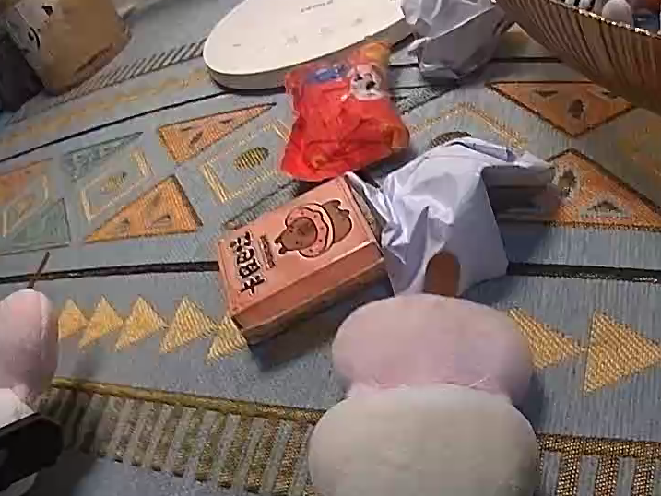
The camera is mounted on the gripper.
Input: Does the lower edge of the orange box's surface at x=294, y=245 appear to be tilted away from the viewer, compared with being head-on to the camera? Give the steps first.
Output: Normal (right, down, forward): (-0.36, -0.61, -0.71)
Result: no
